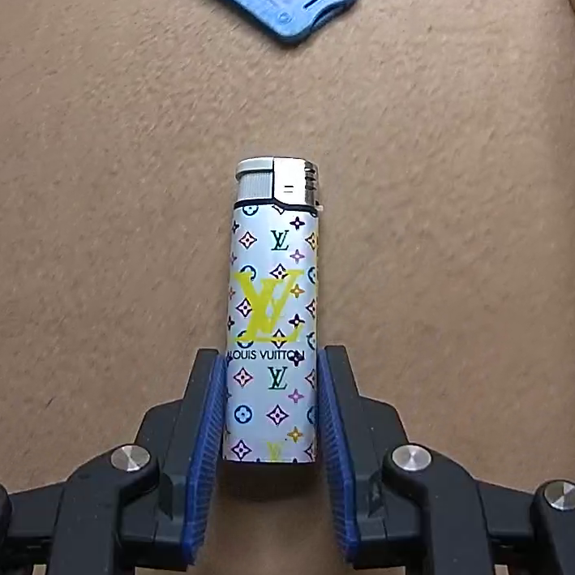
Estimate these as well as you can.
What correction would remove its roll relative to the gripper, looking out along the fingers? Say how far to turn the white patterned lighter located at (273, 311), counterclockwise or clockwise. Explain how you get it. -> Ends: upper (277, 157); lower (270, 464)
Axis, lower to upper (right, down, forward): x=0.01, y=-0.97, z=0.25
Fingers: x=-0.04, y=-0.36, z=0.93
Result: Turn it CCW by 2°.
